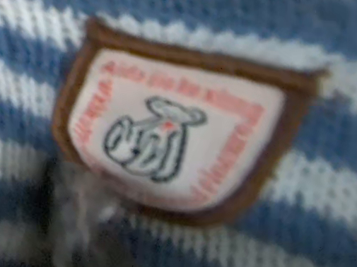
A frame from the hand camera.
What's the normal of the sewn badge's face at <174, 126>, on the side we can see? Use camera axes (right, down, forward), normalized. (0.18, 0.68, -0.72)
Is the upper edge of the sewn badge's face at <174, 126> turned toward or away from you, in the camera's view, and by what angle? 43° toward.
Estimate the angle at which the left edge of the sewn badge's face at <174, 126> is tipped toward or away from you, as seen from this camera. 14° toward.
